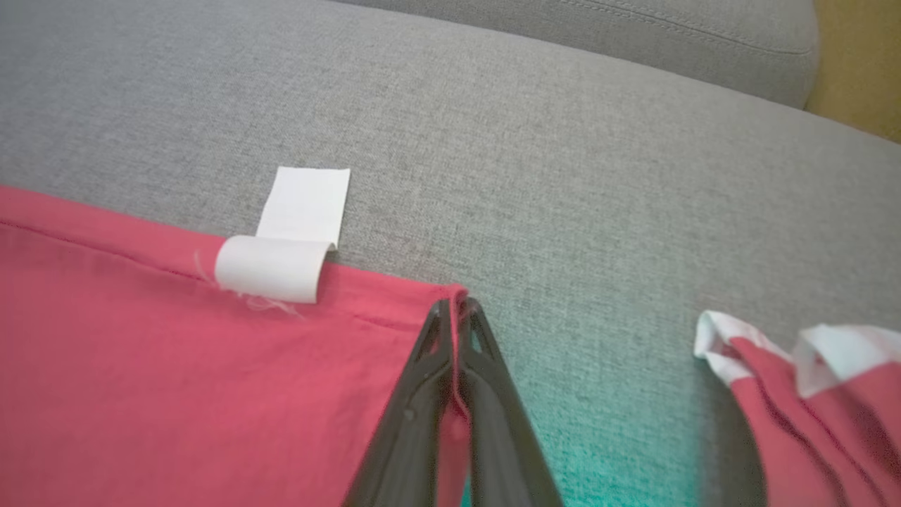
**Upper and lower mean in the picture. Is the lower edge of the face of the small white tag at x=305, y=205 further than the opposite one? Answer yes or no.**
No.

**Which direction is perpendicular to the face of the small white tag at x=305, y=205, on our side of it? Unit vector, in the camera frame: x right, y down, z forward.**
[0.08, -0.53, -0.84]

